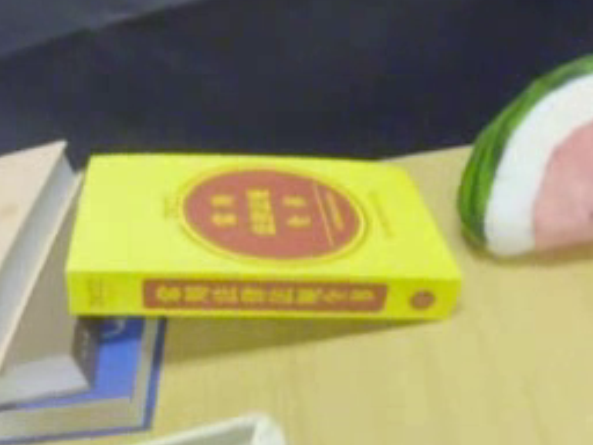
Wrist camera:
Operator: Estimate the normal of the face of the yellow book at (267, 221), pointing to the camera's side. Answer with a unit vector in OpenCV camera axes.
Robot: (0.15, -0.80, -0.58)
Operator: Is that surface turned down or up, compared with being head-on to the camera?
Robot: up
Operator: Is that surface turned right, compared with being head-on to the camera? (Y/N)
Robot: Y
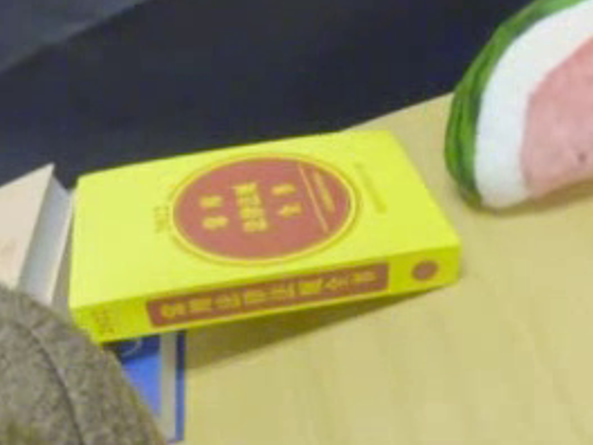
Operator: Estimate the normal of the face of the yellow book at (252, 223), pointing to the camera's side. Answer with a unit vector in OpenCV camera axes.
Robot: (-0.03, -0.76, -0.65)
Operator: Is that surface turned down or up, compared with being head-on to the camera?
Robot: up
